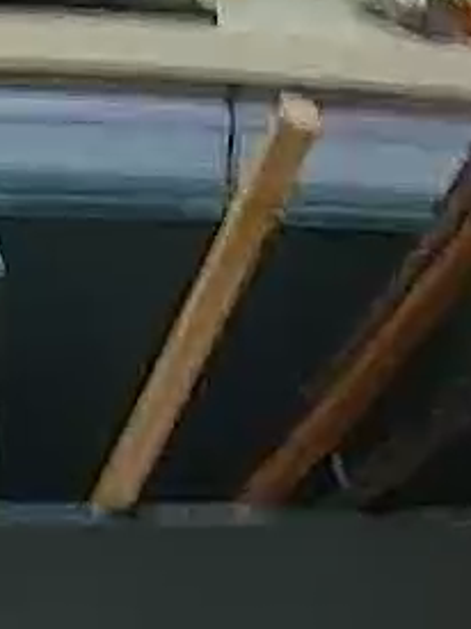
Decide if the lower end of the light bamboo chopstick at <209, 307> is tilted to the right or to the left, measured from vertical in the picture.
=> To the left.
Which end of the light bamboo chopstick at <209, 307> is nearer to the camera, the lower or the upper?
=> The upper end.
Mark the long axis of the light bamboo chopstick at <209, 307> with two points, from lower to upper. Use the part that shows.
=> <104, 514> and <308, 99>
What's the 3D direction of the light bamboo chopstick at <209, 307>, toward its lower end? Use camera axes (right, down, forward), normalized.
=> (-0.38, 0.73, 0.57)
